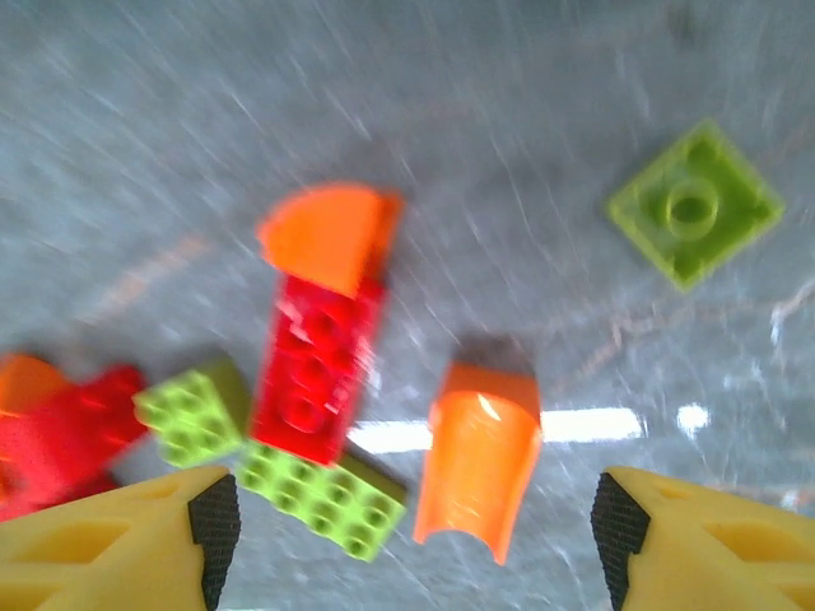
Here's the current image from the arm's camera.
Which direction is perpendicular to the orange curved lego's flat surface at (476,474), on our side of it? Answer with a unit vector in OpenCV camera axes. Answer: [-0.34, 0.35, -0.87]
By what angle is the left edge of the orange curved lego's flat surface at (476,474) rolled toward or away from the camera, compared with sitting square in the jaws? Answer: 19° away.
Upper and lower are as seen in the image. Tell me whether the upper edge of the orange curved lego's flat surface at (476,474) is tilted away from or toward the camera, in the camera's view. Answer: Toward.
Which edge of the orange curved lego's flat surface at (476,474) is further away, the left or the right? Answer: Left.
